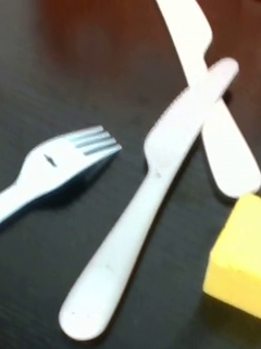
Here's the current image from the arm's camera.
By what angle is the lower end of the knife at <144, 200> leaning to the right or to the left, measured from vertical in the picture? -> 26° left
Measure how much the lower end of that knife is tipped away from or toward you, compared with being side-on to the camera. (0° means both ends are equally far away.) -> 33° toward
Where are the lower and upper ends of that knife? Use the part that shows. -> <75, 340> and <217, 51>
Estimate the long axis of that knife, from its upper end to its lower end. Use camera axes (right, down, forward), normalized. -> [-0.39, 0.75, -0.54]
